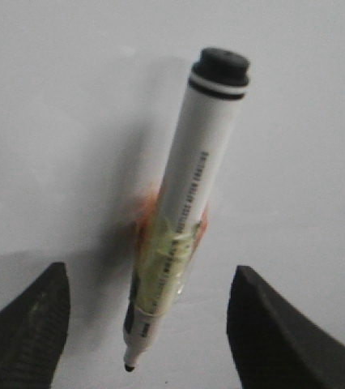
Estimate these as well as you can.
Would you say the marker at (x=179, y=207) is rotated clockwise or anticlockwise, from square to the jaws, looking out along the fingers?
clockwise
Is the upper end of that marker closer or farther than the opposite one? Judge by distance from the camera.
closer
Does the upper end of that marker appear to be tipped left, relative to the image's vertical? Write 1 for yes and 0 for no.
0
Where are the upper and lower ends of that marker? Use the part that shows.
(x=229, y=51) and (x=128, y=371)
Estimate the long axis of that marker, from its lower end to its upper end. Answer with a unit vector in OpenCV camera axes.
[0.25, -0.83, -0.50]
